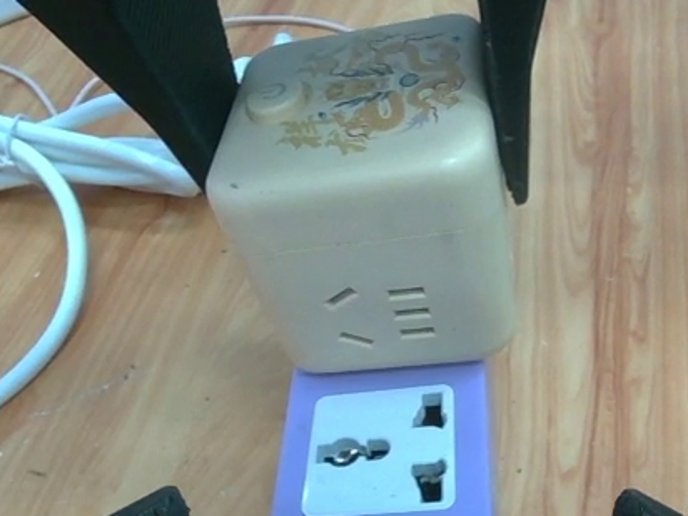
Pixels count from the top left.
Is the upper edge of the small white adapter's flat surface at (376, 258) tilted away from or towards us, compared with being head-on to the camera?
towards

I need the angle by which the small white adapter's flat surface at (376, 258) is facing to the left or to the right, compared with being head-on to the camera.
left by 6°

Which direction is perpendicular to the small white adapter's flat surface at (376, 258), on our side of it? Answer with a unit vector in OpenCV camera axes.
(-0.11, 0.66, -0.75)

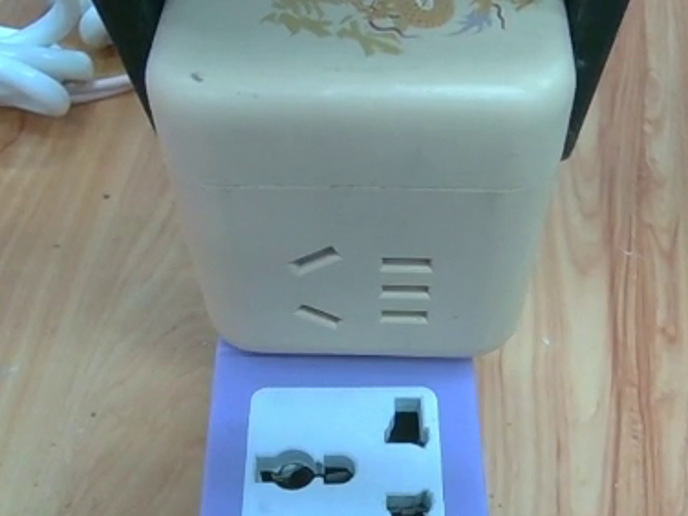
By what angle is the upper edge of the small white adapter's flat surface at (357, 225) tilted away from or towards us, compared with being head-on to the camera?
towards by 44°

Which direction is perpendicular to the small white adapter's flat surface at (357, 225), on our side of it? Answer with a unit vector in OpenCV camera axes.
(-0.05, 0.72, -0.69)

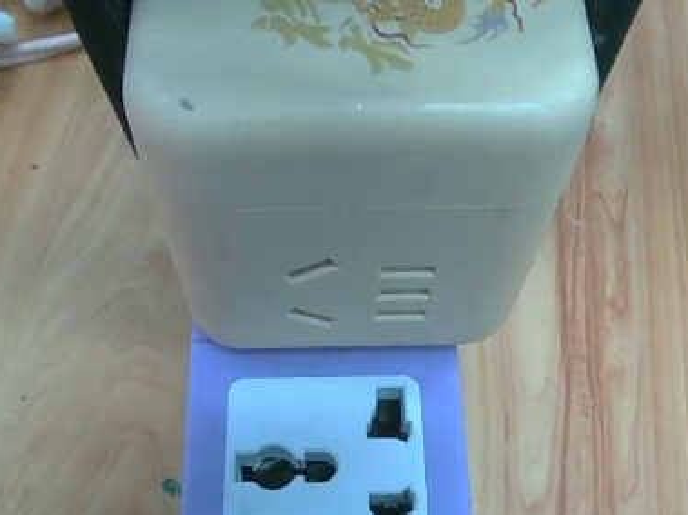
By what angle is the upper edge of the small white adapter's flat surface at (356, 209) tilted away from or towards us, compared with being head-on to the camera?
towards by 51°

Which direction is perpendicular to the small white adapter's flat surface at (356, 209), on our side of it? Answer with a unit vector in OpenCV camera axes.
(0.02, 0.81, -0.59)

